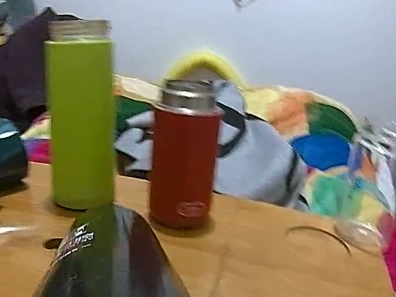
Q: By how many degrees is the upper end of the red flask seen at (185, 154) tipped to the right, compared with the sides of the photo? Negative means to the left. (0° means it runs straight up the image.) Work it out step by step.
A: Ends: upper (193, 80); lower (176, 228)
Result: 7
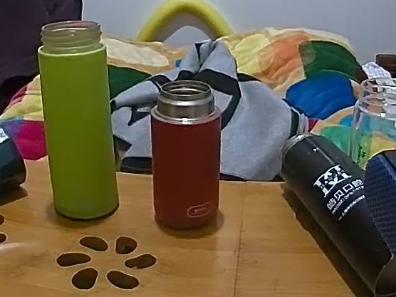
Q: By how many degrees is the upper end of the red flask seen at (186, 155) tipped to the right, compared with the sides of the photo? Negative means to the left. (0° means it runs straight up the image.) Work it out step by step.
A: Ends: upper (186, 80); lower (187, 228)
Result: 0
